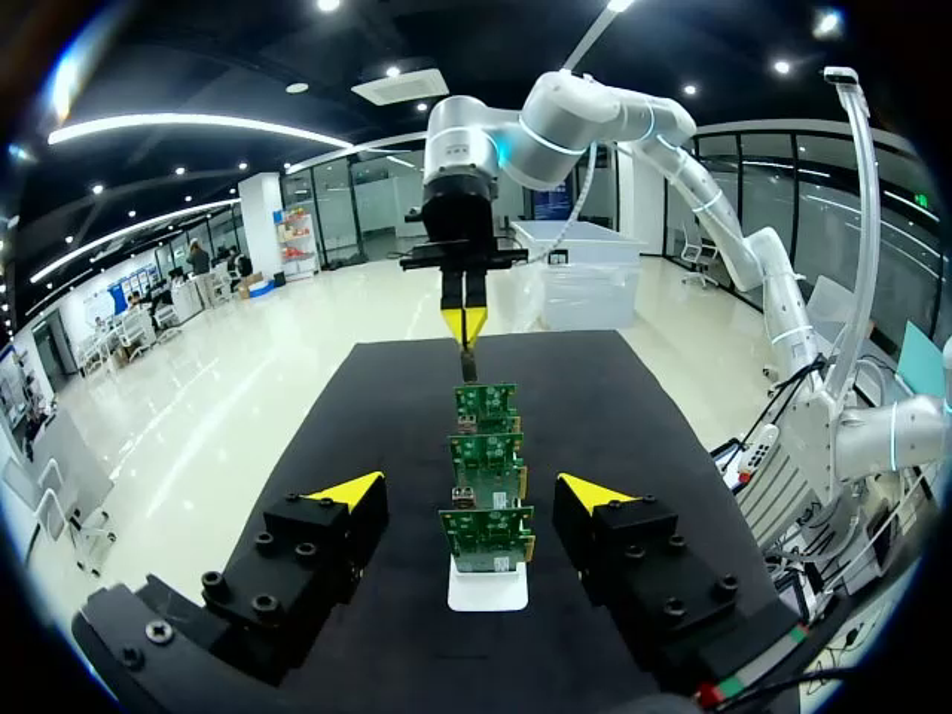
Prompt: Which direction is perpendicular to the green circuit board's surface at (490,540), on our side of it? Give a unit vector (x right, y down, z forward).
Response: x=0.00, y=0.47, z=-0.88

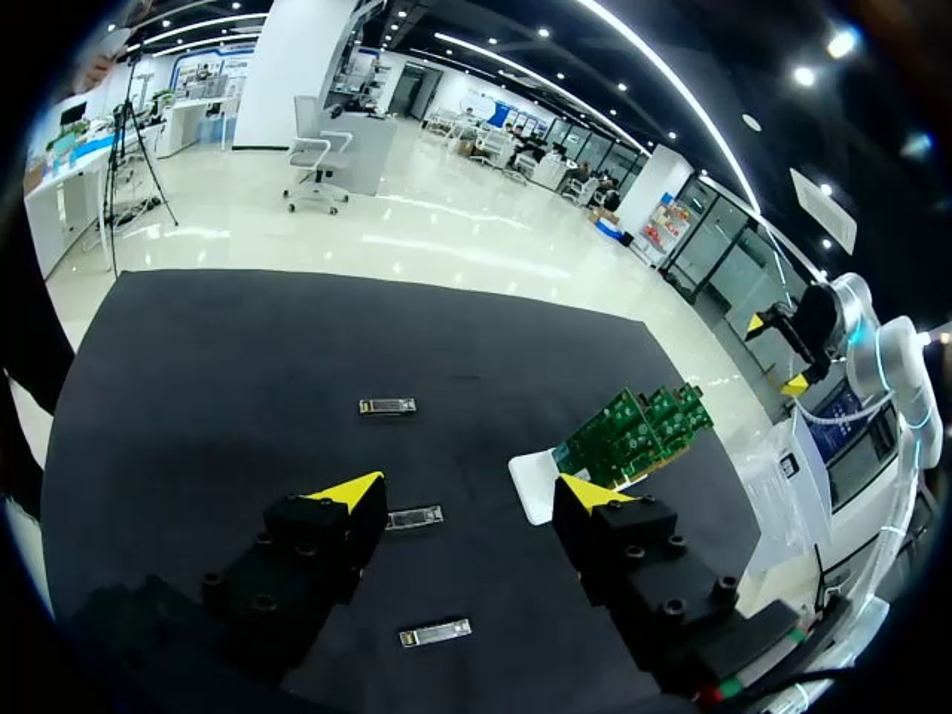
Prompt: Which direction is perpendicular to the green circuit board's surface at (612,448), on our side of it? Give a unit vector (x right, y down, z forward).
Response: x=-0.85, y=-0.03, z=-0.52

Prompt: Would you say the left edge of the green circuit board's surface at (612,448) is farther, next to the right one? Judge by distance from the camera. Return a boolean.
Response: True

